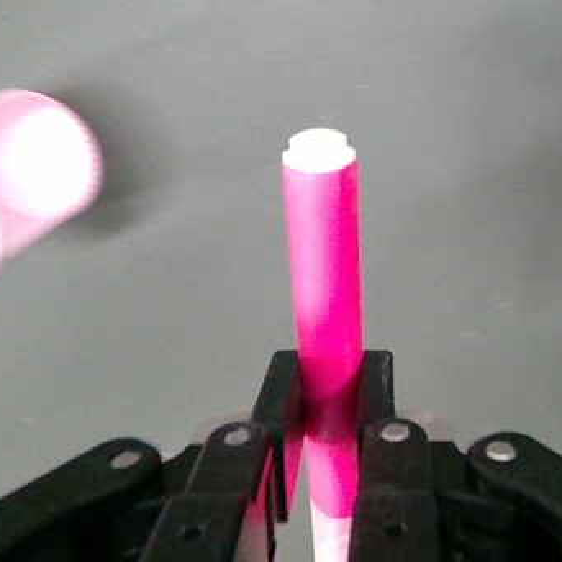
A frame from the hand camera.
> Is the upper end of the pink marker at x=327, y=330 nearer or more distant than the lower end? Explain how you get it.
Ends: upper x=320, y=129; lower x=336, y=561
Axis, lower to upper (right, down, forward): x=-0.06, y=-0.88, z=-0.48
Result: nearer
